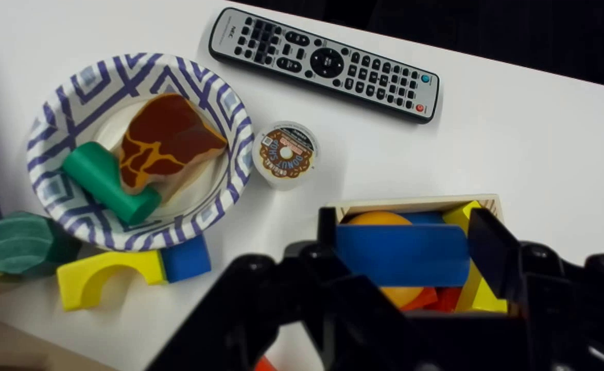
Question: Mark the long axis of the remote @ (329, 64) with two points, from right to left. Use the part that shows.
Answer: (439, 99) and (212, 26)

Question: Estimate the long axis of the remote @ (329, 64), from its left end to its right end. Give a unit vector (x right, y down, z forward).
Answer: (0.96, 0.28, 0.02)

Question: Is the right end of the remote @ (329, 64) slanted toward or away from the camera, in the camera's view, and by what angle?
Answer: 0°.

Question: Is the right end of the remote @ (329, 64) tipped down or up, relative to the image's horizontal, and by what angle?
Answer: Down by 18°.

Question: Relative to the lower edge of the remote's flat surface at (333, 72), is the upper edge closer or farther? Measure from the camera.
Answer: Farther.

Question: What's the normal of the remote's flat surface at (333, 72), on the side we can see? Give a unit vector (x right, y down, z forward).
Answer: (0.09, -0.25, -0.96)

